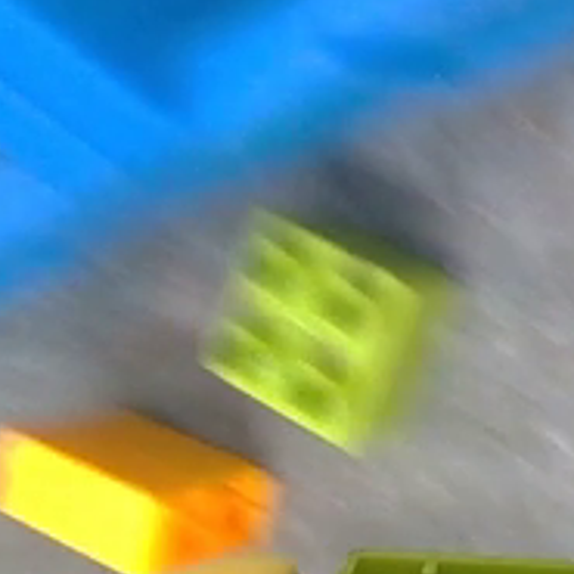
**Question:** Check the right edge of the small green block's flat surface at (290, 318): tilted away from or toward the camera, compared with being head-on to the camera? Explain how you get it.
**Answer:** Normal (right, down, forward): x=-0.51, y=0.04, z=-0.86
Result: toward

